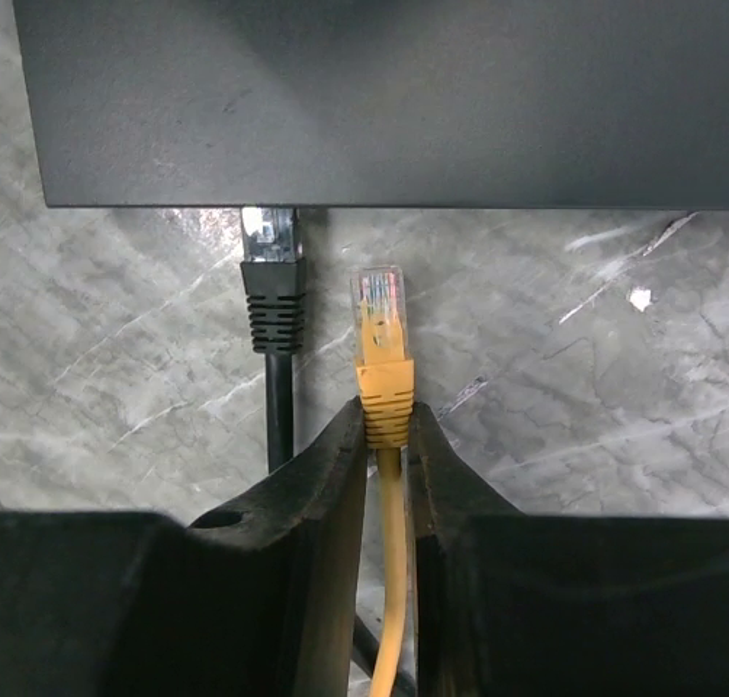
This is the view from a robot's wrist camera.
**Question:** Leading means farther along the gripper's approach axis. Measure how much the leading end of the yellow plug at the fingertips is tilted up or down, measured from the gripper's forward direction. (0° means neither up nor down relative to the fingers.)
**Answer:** up by 63°

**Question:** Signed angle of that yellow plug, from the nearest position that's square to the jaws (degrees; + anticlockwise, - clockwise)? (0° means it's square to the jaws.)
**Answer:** 2

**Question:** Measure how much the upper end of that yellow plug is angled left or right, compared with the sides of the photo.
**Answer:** left by 3°

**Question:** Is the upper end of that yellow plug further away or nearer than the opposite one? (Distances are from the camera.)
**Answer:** nearer

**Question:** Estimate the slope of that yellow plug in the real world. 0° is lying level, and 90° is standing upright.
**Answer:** 7°

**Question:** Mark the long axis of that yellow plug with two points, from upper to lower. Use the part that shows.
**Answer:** (377,267) and (401,695)

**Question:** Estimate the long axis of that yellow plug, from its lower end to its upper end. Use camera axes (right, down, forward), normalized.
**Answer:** [-0.06, -0.92, -0.39]

